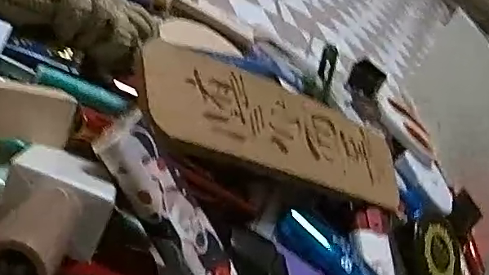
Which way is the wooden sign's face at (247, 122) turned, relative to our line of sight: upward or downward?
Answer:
up
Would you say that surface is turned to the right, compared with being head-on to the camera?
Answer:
yes
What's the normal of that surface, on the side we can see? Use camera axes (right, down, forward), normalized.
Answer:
x=0.66, y=-0.42, z=-0.62
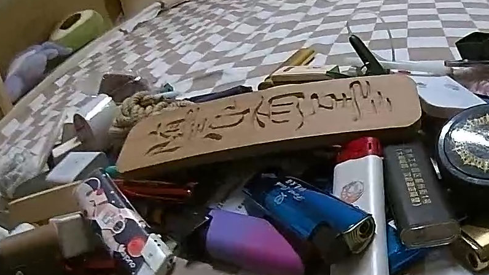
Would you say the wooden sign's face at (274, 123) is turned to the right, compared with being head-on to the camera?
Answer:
no
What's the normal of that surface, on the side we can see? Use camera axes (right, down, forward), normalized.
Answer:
x=-0.32, y=-0.69, z=-0.65
